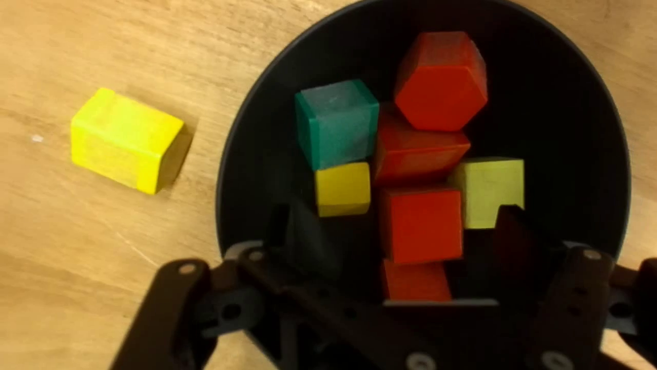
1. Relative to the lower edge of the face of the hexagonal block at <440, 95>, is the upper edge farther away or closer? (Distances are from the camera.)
Closer
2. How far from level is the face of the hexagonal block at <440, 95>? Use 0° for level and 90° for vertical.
43 degrees
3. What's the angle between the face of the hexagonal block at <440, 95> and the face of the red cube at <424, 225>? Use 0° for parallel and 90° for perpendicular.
41 degrees
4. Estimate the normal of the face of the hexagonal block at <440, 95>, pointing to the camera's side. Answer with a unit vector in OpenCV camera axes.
(-0.11, 0.76, -0.64)
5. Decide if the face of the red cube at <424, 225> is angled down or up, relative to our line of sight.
Down
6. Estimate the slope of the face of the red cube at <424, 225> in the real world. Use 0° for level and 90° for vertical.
3 degrees
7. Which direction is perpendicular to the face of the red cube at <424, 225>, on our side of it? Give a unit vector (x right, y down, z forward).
(0.02, 0.17, -0.98)
